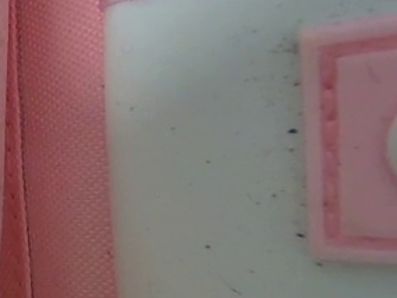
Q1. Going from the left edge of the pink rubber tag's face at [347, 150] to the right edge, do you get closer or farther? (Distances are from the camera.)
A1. Closer.

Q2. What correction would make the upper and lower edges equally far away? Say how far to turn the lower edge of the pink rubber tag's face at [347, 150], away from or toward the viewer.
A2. Turn it away from the viewer by 1 degree.

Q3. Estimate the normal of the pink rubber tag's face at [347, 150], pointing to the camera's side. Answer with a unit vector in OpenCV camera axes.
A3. [-0.41, -0.02, -0.91]

